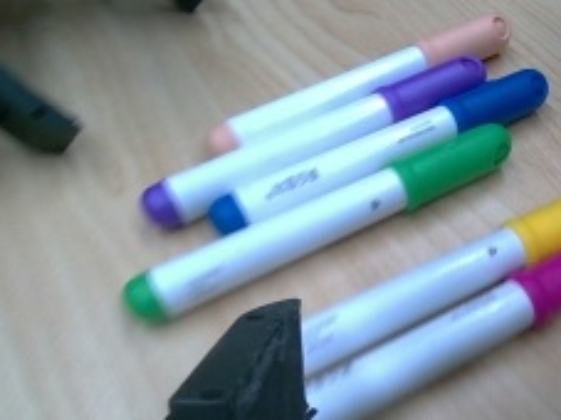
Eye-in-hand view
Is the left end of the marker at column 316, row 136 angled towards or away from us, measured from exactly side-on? Towards
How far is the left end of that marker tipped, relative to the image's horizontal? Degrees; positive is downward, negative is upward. 23
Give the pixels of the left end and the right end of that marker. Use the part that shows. column 145, row 210 and column 483, row 66
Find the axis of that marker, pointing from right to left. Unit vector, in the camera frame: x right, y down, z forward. [-0.88, 0.43, -0.19]
